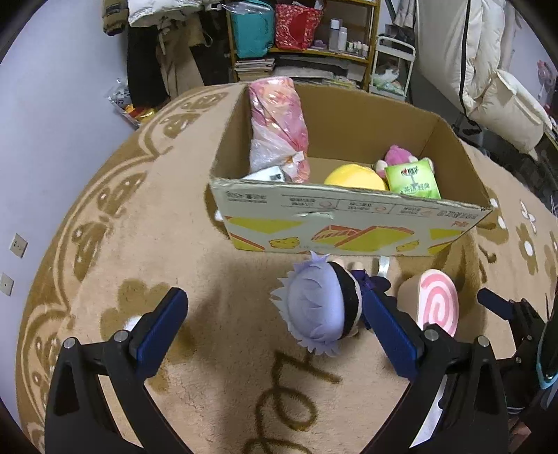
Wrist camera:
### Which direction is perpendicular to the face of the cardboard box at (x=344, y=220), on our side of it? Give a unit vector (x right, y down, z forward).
x=-0.05, y=0.89, z=-0.45

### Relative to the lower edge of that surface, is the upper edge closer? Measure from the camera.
yes

